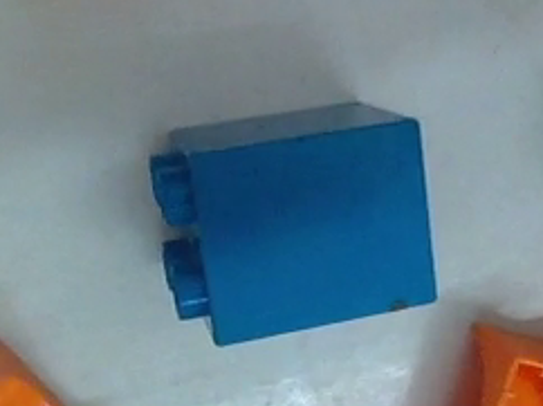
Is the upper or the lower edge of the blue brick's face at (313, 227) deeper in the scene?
lower
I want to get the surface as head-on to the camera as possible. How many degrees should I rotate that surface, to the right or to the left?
turn it left by 15°
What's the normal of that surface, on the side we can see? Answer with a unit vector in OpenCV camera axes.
[0.21, 0.19, -0.96]
